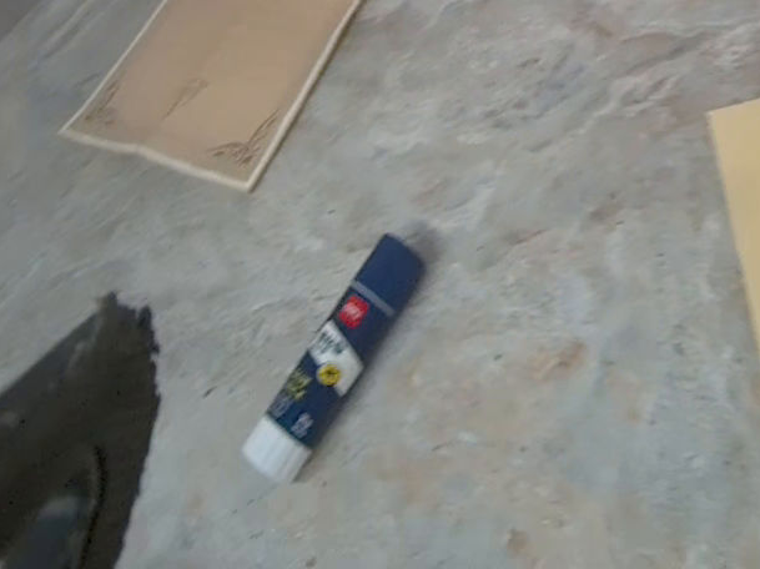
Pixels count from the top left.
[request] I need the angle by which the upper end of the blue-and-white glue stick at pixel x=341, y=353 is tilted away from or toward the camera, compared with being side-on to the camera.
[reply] away by 1 degree
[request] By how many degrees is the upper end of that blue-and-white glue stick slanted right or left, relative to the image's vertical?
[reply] right by 32 degrees
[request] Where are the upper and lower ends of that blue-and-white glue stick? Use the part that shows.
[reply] x=408, y=245 and x=264, y=475
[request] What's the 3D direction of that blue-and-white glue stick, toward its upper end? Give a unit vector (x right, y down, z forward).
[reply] (0.57, -0.82, 0.09)
